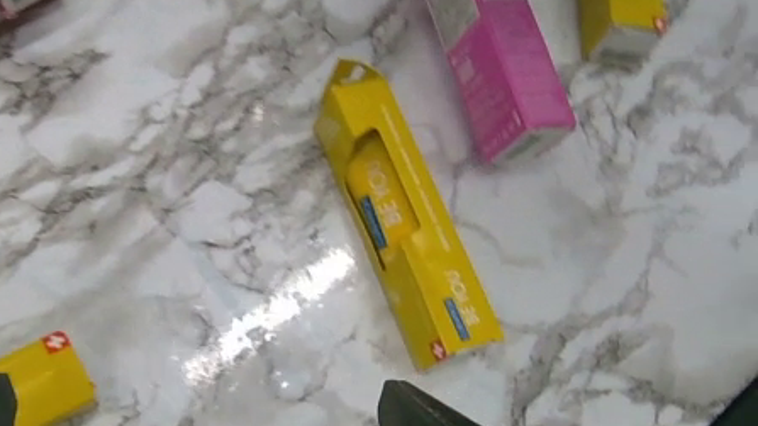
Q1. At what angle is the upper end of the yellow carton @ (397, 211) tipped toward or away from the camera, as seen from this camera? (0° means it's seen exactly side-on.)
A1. Away by 19°

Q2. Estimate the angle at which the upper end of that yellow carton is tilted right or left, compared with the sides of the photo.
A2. Left by 23°

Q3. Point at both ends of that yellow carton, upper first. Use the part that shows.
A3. (334, 64) and (458, 357)

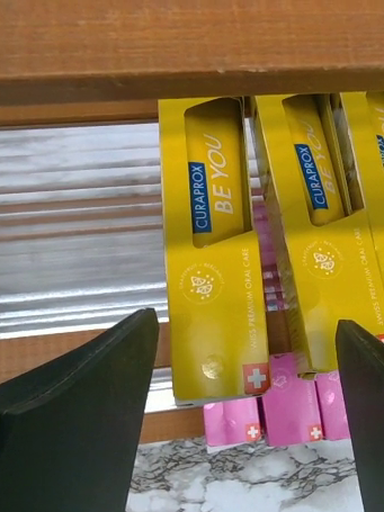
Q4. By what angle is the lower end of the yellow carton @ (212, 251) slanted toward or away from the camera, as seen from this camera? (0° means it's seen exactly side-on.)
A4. Toward by 23°

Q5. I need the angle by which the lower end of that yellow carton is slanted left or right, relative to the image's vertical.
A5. Right by 5°

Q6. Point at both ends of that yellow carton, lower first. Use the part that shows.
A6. (224, 399) and (200, 98)

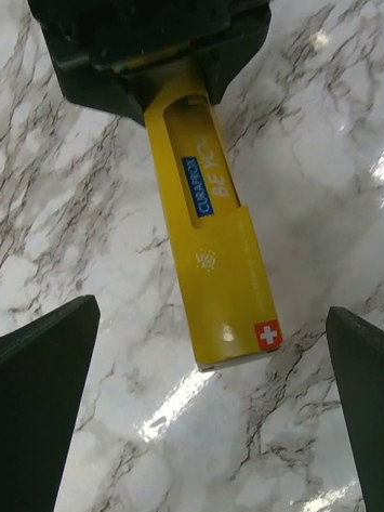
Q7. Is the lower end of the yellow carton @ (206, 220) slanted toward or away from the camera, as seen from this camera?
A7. Toward

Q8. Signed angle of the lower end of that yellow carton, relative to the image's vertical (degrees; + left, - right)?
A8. -15

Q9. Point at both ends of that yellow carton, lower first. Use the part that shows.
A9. (244, 360) and (164, 69)

